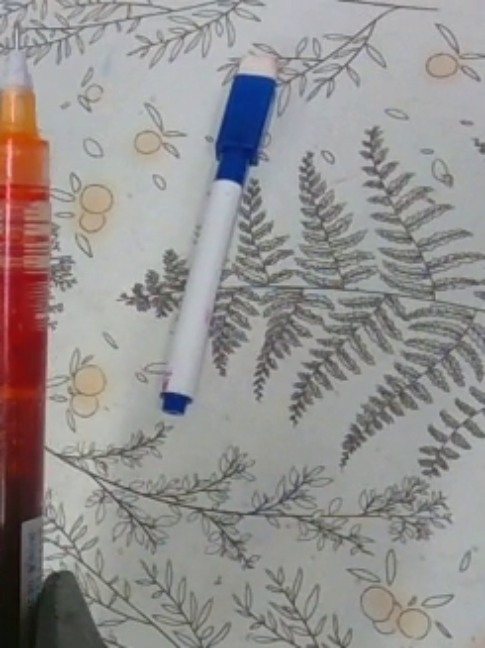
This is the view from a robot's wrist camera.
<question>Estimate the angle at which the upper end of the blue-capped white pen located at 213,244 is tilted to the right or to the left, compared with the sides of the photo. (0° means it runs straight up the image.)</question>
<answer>Right by 15°.</answer>
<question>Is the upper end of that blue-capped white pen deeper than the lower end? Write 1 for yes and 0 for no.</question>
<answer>1</answer>
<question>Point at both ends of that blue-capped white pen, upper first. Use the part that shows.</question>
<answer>262,55 and 169,413</answer>
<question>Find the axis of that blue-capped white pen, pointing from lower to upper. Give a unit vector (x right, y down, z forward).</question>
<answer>[0.22, -0.93, 0.29]</answer>
